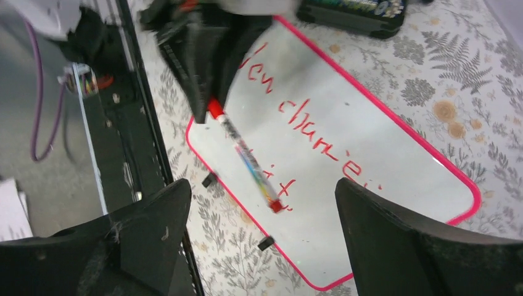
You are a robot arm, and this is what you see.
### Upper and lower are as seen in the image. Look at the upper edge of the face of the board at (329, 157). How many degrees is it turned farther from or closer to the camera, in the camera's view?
Closer by 21°

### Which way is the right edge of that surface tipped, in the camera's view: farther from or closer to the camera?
Closer

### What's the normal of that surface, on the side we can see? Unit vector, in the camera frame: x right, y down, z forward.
[-0.60, 0.30, -0.74]

